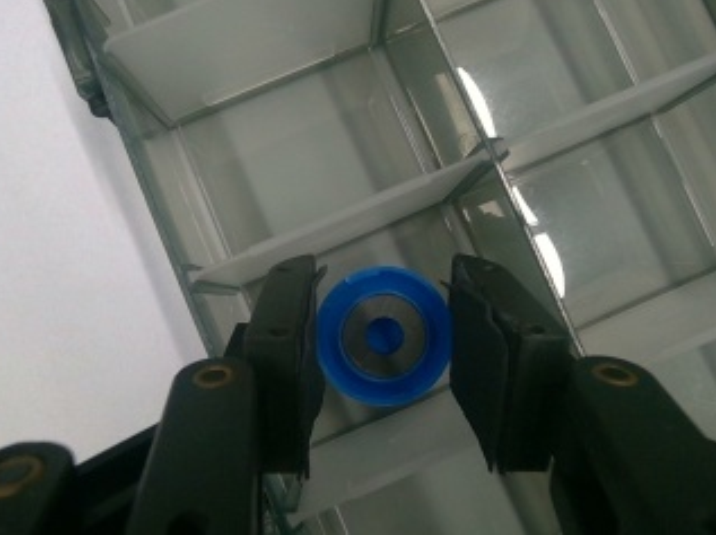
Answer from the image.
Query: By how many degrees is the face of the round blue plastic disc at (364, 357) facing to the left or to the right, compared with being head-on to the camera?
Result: 1 degree right
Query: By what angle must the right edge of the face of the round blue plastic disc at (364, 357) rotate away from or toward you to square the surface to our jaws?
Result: Turn it 2 degrees away from me
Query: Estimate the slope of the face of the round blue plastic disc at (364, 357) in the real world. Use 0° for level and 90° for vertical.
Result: 3 degrees
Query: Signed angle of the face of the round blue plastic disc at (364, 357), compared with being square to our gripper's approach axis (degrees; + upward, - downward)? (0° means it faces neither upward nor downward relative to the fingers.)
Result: 20
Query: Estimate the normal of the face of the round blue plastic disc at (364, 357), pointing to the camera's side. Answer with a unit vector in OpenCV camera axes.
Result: (0.01, -0.03, -1.00)
